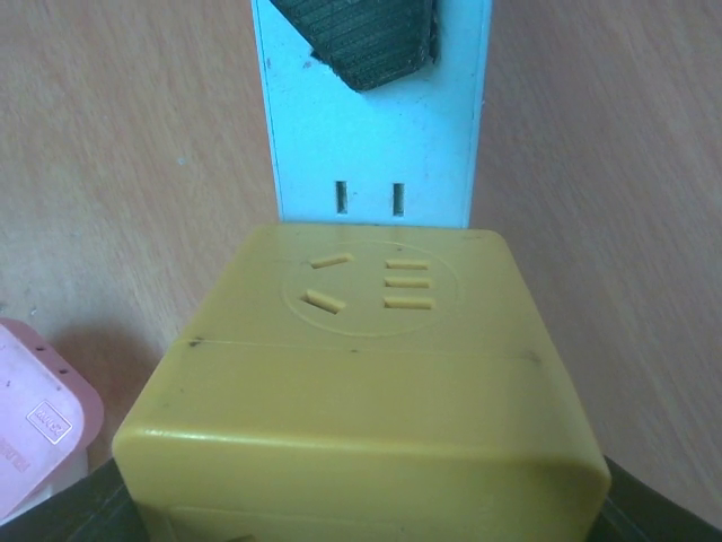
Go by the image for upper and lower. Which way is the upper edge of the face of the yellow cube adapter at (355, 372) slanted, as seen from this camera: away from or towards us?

Away.

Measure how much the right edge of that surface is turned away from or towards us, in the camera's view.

0°.

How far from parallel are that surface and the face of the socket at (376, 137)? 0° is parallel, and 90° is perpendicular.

88°.

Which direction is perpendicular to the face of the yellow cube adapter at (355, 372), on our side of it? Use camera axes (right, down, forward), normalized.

(0.00, -0.84, -0.55)

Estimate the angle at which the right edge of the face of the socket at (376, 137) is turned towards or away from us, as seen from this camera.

Towards by 4°.

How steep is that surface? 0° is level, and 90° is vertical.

40°.

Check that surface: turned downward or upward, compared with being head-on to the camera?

Down.

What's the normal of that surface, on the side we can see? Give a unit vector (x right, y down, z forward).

(-0.10, 0.51, -0.86)

